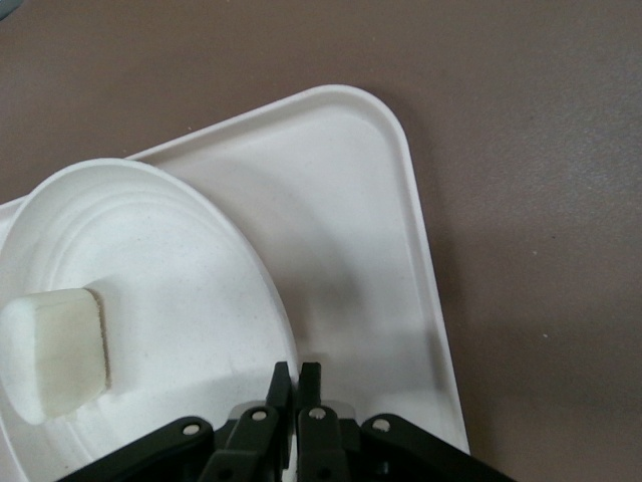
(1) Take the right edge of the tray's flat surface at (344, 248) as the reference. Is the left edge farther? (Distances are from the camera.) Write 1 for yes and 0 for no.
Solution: 1
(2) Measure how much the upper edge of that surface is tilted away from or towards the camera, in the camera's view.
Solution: 4 deg towards
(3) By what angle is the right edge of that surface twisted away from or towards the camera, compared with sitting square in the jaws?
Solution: 22 deg towards
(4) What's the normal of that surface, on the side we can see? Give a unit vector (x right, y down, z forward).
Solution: (-0.37, 0.04, -0.93)
